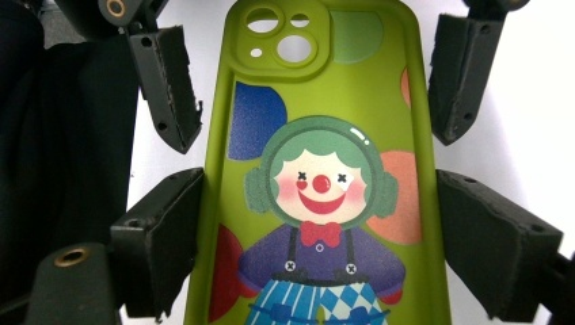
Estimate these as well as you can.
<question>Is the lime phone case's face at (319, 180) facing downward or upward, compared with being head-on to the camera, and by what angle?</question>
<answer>Up by 15 degrees.</answer>
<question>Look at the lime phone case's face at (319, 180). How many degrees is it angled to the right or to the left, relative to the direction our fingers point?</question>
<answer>Left by 1 degree.</answer>
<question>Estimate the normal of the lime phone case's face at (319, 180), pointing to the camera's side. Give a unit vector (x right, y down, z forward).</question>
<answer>x=0.00, y=-0.32, z=-0.95</answer>
